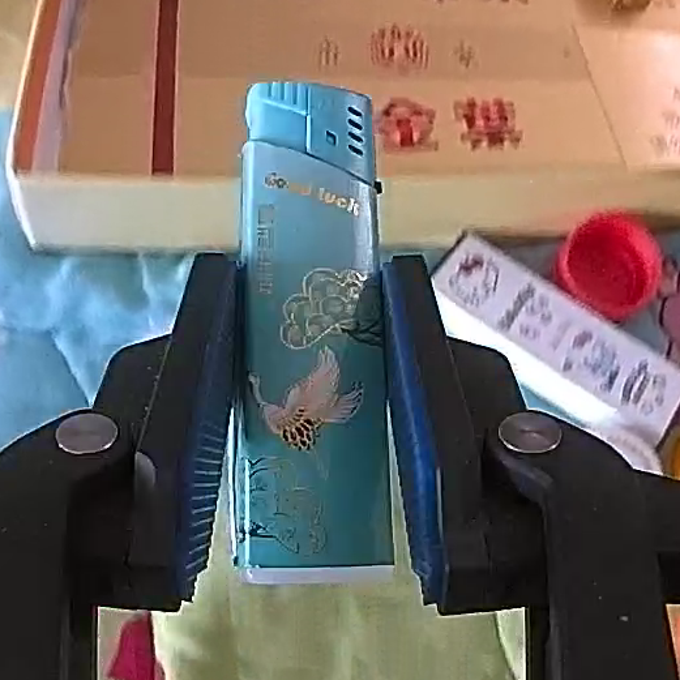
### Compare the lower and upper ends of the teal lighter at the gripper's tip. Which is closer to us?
Lower.

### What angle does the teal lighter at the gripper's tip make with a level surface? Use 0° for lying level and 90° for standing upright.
14 deg.

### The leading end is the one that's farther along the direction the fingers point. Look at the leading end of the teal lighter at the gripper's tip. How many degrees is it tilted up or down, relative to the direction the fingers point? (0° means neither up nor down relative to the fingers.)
44 deg up.

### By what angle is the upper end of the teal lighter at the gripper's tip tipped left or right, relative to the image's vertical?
1 deg left.

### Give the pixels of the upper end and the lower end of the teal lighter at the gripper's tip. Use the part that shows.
(x=307, y=82) and (x=316, y=582)

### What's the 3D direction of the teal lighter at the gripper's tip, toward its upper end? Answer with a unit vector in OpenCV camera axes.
[-0.03, -0.98, 0.20]

